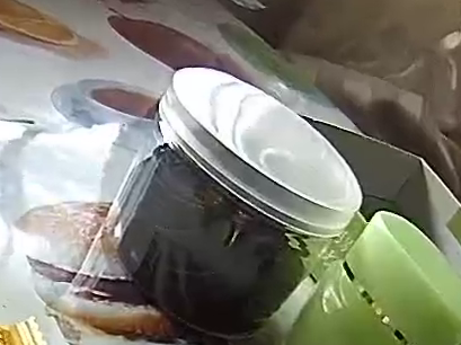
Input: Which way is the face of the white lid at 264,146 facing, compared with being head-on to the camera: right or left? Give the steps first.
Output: Normal (right, down, forward): x=0.50, y=-0.76, z=-0.42
Result: Right.
